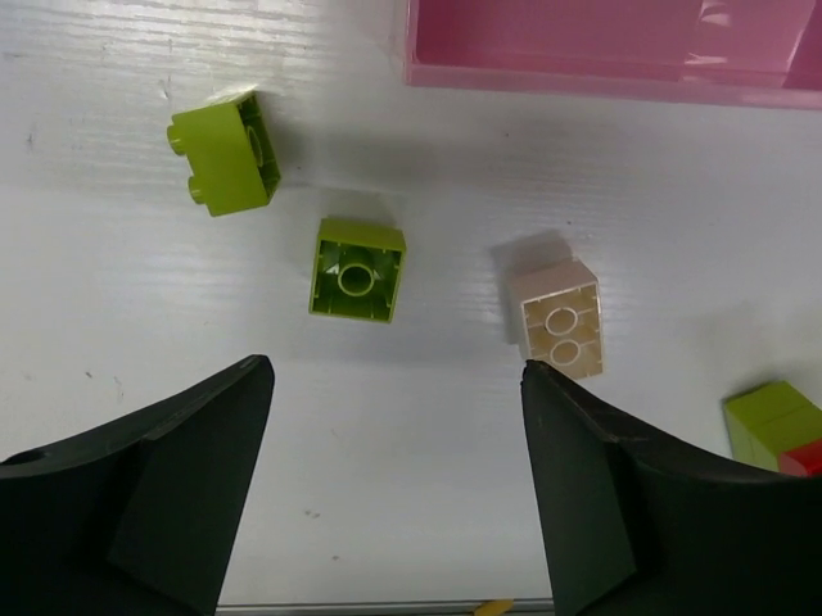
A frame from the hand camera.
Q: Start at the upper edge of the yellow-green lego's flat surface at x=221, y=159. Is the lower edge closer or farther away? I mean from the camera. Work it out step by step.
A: Normal (right, down, forward): [0.11, 0.48, -0.87]
Result: farther away
